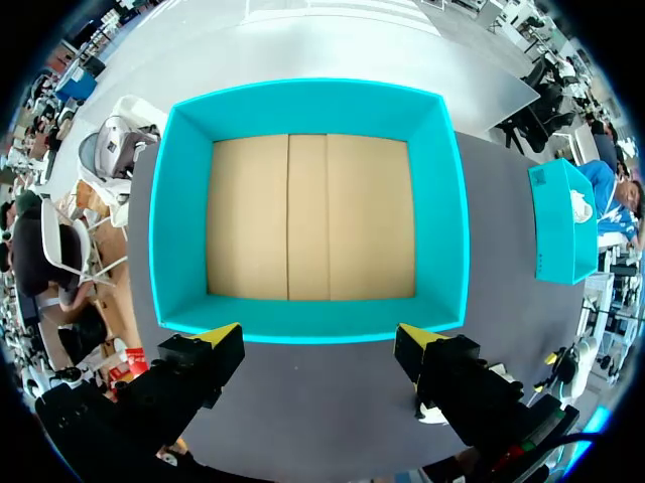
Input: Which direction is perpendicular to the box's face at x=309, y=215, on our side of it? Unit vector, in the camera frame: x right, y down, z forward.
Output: x=0.02, y=-0.02, z=-1.00
